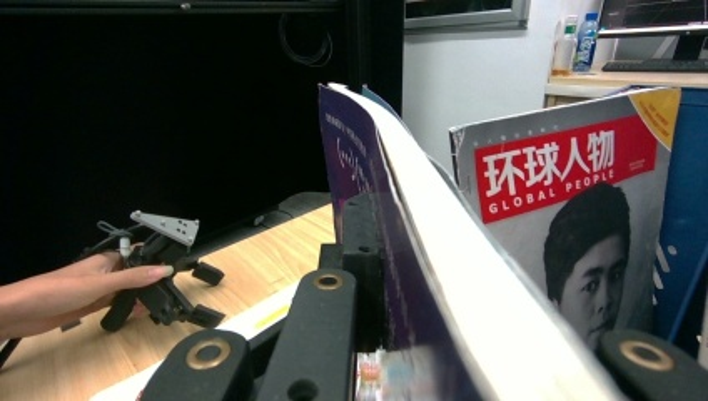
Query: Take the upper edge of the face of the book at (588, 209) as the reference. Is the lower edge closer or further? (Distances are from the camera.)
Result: Further.
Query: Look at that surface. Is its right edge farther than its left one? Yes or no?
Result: Yes.
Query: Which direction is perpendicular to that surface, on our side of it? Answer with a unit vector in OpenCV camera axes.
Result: x=0.41, y=0.12, z=-0.90
